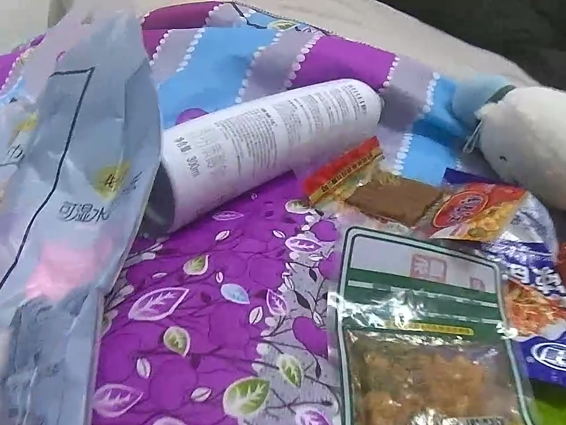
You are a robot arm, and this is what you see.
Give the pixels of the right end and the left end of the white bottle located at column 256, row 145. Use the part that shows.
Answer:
column 382, row 99 and column 138, row 206
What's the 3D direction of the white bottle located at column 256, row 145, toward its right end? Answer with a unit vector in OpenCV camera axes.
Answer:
[0.68, -0.40, 0.61]
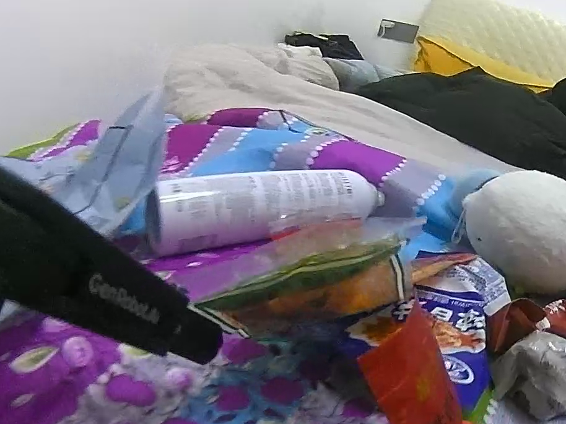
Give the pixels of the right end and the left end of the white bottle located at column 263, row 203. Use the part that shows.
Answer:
column 382, row 190 and column 146, row 225
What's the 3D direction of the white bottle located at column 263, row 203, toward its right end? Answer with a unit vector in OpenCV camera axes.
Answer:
[0.87, -0.10, 0.48]
